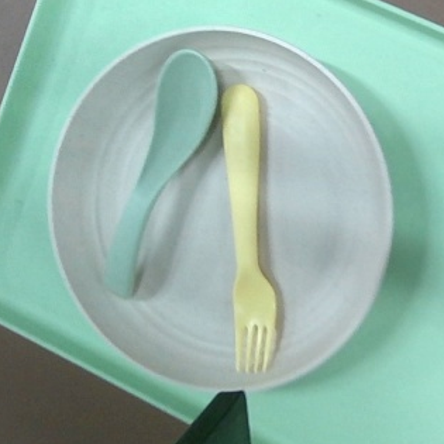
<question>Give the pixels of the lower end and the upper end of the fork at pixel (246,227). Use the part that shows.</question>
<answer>(259,371) and (235,83)</answer>
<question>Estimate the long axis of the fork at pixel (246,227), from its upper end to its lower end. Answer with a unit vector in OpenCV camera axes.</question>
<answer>[0.09, 0.99, 0.08]</answer>
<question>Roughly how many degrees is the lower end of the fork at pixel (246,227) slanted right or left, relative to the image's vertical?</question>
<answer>Right by 5°</answer>
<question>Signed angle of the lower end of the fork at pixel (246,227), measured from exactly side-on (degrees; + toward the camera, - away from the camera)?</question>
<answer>-6</answer>
